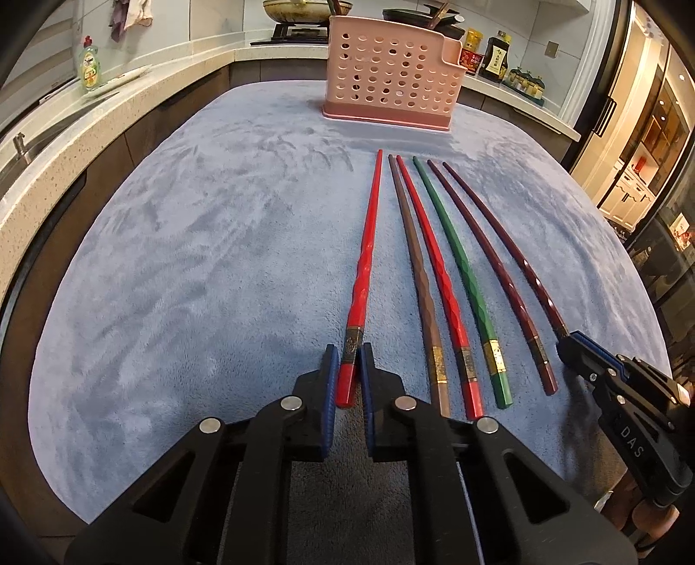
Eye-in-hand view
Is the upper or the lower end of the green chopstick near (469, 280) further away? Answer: Upper.
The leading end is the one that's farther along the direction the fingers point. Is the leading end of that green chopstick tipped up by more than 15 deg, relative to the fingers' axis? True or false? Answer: True.
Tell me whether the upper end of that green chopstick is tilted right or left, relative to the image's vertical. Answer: Left.
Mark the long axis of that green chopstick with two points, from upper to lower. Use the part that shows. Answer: (414, 157) and (505, 408)
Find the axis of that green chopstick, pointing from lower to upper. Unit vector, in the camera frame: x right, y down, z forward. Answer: x=-0.06, y=-0.82, z=0.57
